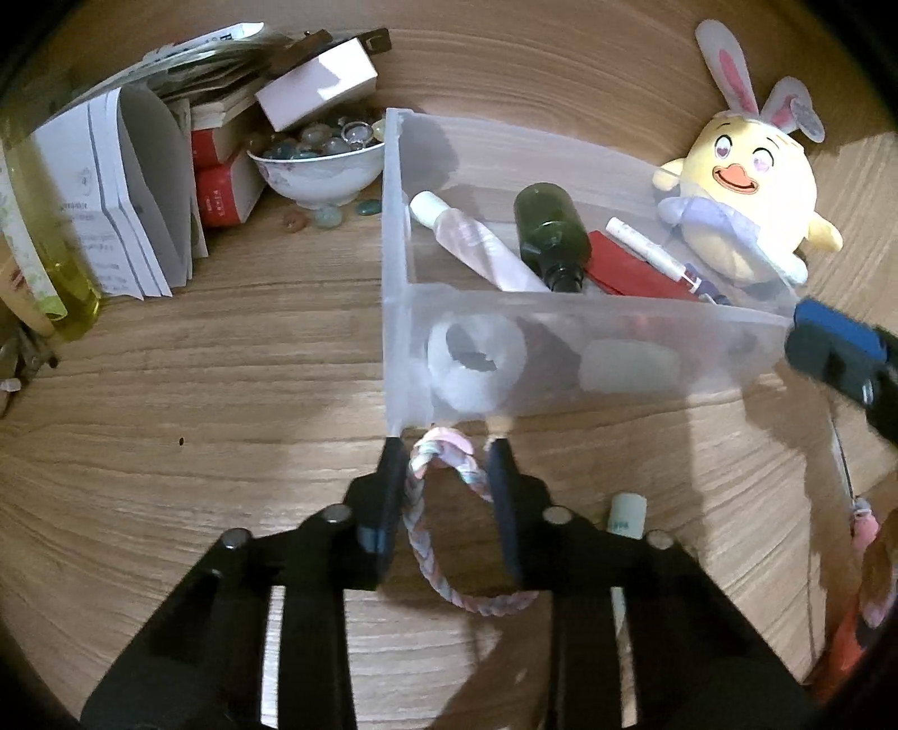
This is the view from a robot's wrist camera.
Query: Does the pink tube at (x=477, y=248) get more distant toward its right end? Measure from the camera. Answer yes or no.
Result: no
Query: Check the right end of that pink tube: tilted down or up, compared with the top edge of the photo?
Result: down
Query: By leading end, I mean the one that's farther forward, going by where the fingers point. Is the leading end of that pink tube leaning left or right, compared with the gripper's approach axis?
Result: left
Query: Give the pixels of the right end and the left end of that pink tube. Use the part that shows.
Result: (x=540, y=300) and (x=412, y=199)
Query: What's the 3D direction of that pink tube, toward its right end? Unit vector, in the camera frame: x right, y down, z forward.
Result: x=0.65, y=0.69, z=-0.31
